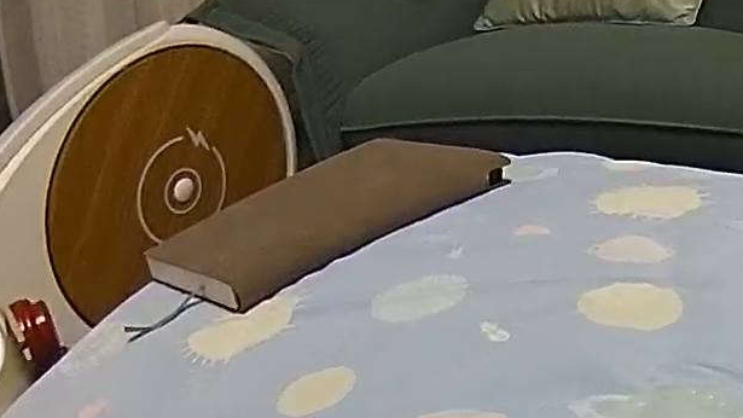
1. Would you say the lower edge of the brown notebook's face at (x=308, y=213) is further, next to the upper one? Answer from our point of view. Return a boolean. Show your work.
Normal (right, down, forward): [-0.17, -0.92, -0.35]
Result: False
